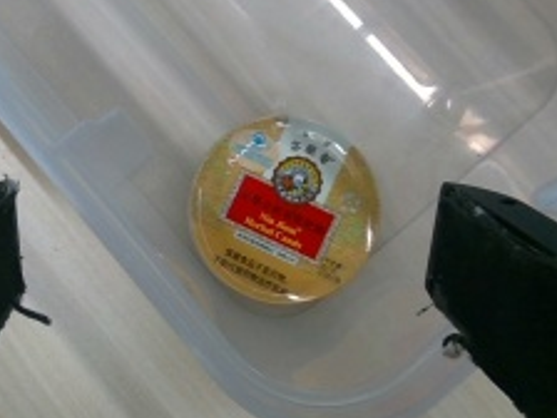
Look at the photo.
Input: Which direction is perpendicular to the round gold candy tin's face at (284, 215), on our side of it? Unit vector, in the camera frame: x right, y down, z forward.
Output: (0.13, -0.01, -0.99)
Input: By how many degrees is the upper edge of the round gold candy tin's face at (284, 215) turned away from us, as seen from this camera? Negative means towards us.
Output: 0
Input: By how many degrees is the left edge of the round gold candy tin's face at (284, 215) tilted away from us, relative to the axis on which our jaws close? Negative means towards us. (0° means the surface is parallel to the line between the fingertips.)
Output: 4
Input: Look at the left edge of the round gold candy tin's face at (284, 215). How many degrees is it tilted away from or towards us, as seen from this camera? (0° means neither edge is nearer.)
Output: 8° towards us
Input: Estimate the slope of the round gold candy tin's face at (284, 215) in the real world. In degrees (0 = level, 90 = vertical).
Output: 1°
